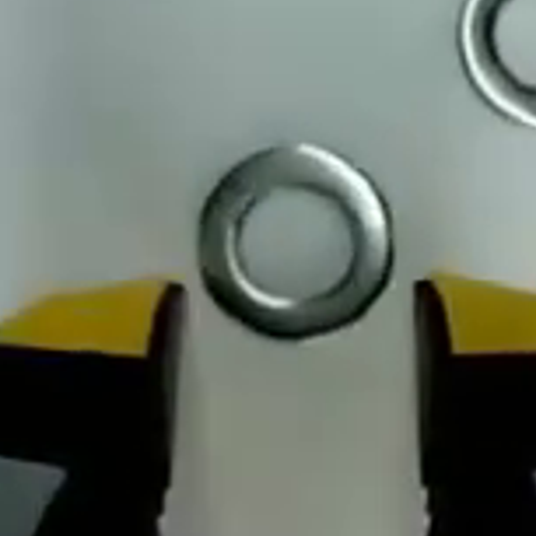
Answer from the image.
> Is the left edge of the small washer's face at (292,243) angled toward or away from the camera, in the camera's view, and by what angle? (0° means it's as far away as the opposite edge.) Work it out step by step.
Normal (right, down, forward): (-0.12, 0.00, -0.99)
Result: away from the camera by 5°
